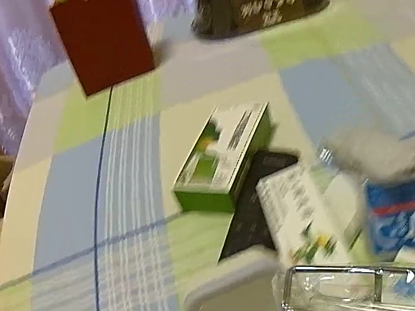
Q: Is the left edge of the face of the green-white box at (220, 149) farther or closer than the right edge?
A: farther
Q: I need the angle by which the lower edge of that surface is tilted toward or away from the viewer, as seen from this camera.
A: toward by 50 deg
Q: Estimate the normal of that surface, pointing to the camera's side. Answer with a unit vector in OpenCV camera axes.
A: [-0.28, -0.73, -0.62]
